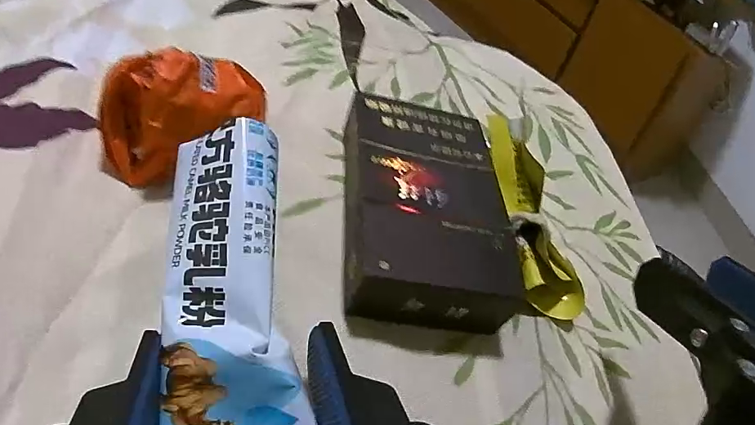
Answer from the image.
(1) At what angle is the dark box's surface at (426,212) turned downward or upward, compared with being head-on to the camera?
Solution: Upward by 44 degrees.
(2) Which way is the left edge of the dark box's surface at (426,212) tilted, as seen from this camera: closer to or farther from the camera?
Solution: Closer to the camera.
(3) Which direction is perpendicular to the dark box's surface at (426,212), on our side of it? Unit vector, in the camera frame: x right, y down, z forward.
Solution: (0.31, -0.65, -0.70)
